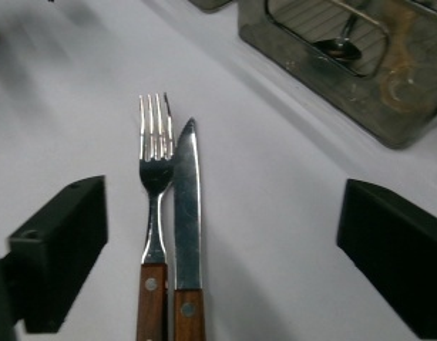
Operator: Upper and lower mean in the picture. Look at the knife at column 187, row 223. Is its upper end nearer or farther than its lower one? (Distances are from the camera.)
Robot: Farther.
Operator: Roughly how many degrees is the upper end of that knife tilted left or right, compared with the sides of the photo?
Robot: Left by 1°.
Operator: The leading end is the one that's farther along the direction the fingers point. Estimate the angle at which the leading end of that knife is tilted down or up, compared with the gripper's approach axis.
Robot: Up by 39°.
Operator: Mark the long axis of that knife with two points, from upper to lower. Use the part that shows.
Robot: column 186, row 118 and column 189, row 340
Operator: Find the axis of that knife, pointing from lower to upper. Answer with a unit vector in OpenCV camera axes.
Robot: [-0.07, -0.83, 0.55]
